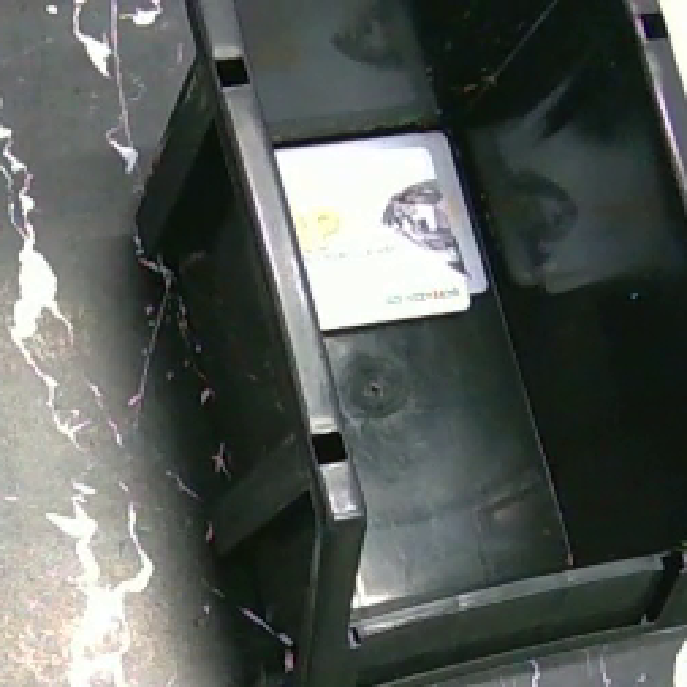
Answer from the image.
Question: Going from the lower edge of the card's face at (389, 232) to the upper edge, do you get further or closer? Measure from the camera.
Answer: Further.

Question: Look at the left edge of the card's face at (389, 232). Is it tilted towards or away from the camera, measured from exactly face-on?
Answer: Towards.

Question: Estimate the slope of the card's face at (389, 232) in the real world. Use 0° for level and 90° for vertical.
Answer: 0 degrees.

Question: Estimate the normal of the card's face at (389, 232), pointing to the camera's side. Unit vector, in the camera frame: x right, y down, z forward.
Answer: (0.37, -0.37, -0.85)

